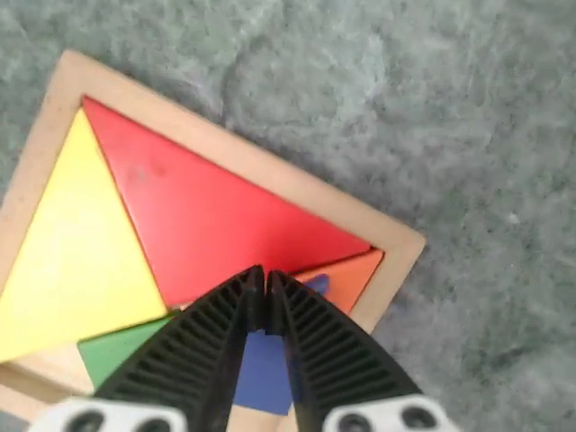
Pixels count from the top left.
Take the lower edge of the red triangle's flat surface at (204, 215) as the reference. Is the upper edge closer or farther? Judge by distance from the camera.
Closer

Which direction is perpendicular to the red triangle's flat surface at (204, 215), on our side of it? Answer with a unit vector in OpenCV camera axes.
[0.03, 0.24, -0.97]

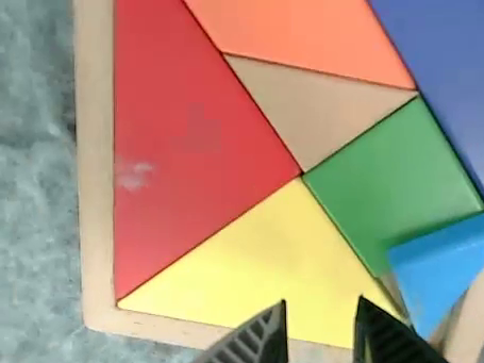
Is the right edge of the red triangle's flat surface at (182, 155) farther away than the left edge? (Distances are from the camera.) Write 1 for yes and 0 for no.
0

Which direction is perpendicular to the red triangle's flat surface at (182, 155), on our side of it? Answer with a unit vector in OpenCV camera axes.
[-0.21, 0.34, -0.92]

